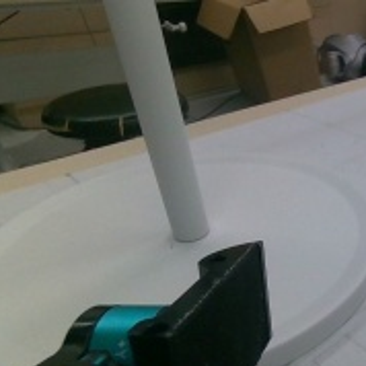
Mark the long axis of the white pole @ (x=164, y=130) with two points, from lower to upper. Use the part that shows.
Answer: (x=191, y=241) and (x=132, y=0)
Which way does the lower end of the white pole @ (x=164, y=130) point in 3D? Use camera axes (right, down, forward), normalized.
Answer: (0.17, 0.89, 0.41)
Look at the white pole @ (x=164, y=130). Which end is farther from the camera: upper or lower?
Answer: Lower
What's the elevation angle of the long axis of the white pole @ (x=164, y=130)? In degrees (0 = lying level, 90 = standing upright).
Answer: 88 degrees
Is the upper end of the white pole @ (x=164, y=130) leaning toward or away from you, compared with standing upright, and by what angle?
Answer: Away by 1 degree
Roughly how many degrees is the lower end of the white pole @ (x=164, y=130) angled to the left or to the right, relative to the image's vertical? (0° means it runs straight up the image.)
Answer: Right by 14 degrees
